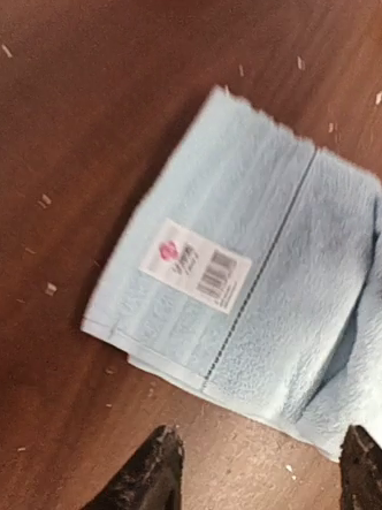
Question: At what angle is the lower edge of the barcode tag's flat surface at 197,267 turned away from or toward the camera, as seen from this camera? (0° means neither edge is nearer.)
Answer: 9° toward

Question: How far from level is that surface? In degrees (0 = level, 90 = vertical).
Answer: 5°

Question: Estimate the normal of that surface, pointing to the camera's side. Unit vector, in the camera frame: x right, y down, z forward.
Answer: x=0.08, y=-0.19, z=-0.98

